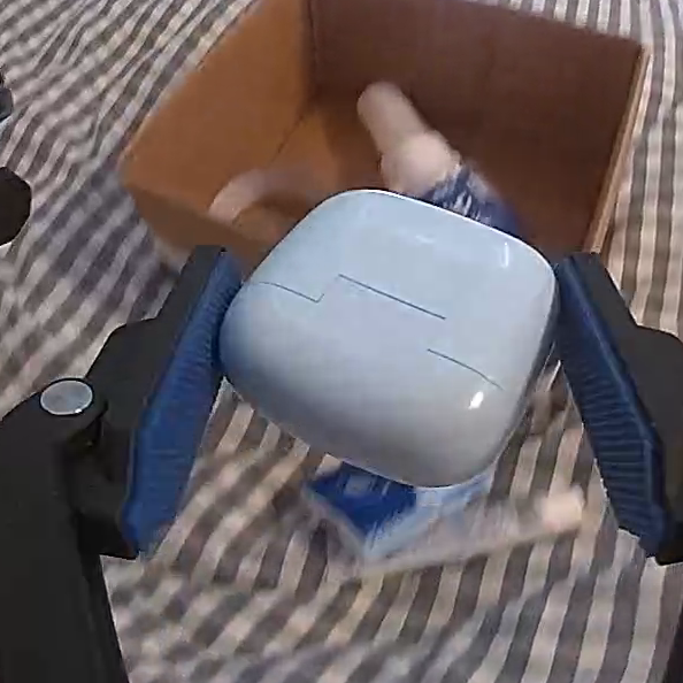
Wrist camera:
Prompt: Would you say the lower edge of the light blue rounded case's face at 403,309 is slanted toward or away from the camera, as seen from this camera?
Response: Toward.

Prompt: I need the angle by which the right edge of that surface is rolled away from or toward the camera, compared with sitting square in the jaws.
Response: 3 deg away.

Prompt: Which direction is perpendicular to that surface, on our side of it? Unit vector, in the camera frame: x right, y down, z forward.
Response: [0.00, -0.50, -0.87]

